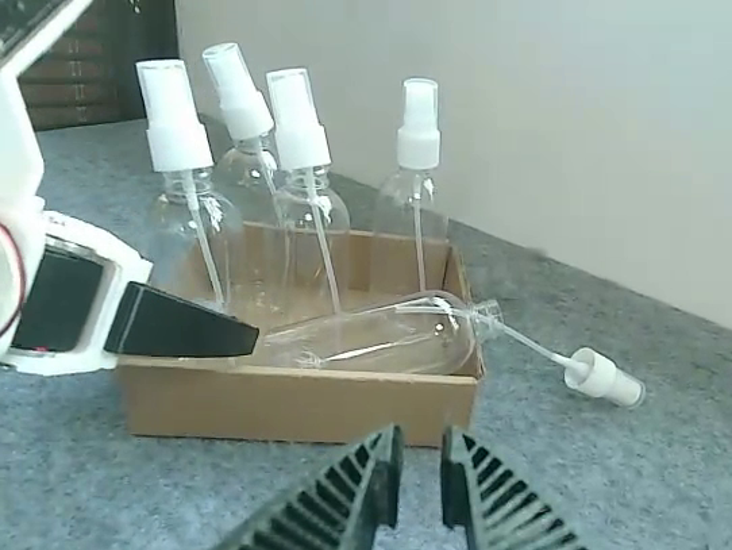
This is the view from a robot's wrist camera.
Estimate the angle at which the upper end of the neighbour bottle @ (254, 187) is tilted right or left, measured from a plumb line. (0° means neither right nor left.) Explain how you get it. Ends: upper (232, 43); lower (274, 315)
Axis, lower to upper (right, down, forward): (0.01, -0.74, -0.67)
Up: (0.06, -0.88, -0.47)
Result: 5 deg left
